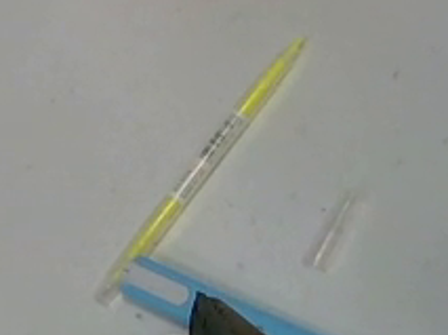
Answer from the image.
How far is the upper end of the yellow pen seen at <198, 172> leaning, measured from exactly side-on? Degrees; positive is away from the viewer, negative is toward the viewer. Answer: 7
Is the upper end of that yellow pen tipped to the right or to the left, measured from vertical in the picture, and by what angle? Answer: To the right by 38 degrees
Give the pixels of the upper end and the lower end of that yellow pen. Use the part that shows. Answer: <303, 38> and <97, 300>
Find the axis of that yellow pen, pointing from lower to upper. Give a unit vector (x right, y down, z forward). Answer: (0.61, -0.78, 0.14)
